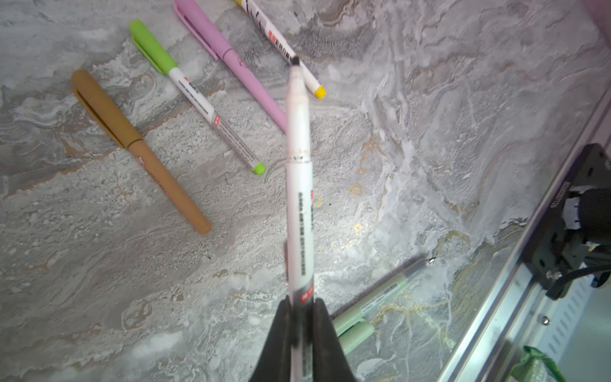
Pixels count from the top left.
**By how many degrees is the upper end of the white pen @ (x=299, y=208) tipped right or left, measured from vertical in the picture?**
1° left.

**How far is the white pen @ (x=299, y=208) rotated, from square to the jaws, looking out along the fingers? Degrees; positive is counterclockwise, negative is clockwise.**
1

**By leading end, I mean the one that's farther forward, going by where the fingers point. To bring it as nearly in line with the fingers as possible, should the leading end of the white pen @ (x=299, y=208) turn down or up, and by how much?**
Turn it 73° down.

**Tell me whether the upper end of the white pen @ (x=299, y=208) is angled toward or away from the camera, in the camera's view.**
Toward the camera.

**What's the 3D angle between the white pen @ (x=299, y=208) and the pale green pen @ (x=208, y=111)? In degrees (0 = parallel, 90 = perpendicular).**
42°.

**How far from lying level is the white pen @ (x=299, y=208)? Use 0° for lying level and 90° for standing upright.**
13°.

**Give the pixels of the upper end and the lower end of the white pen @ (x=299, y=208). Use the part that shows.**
(x=296, y=56) and (x=302, y=381)

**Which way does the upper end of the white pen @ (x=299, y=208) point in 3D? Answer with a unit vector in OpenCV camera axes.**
(-0.02, -0.98, -0.18)

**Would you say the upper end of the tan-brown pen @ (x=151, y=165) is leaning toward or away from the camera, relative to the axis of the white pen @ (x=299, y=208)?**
Away from the camera.

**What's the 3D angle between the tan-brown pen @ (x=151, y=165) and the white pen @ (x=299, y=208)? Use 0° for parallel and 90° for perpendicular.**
38°.

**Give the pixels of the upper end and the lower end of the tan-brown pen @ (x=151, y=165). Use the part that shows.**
(x=70, y=72) and (x=208, y=231)

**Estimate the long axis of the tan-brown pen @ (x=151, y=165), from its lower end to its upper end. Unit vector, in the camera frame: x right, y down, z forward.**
(-0.63, -0.76, -0.15)

